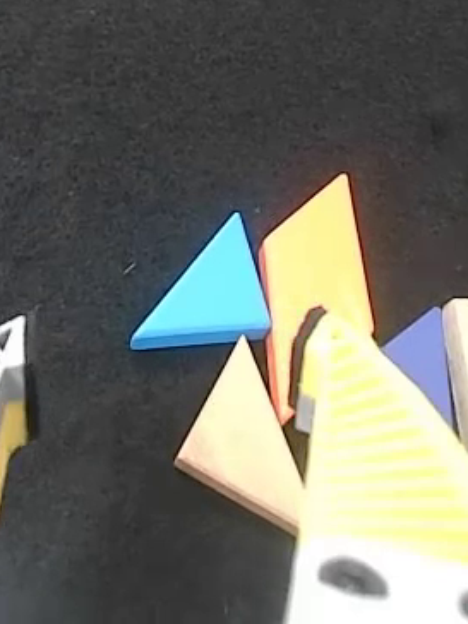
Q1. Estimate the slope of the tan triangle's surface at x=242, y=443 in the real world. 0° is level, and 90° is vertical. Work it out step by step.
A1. Normal (right, down, forward): [0.24, -0.36, -0.90]
Up: [0.26, -0.40, -0.88]
Result: 3°

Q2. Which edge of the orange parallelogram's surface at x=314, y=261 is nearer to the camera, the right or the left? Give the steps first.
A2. Normal (right, down, forward): [0.24, -0.40, -0.89]
Result: Left

